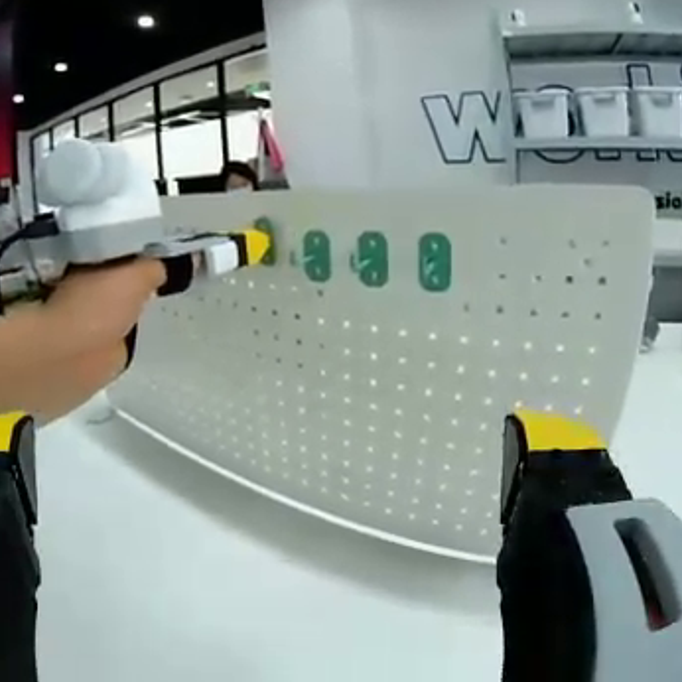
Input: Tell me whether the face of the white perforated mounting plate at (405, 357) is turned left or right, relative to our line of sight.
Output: Left.
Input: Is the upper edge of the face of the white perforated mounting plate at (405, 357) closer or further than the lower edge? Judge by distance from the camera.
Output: Closer.
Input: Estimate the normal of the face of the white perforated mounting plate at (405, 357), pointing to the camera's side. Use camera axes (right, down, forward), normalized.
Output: [-0.47, 0.36, -0.81]
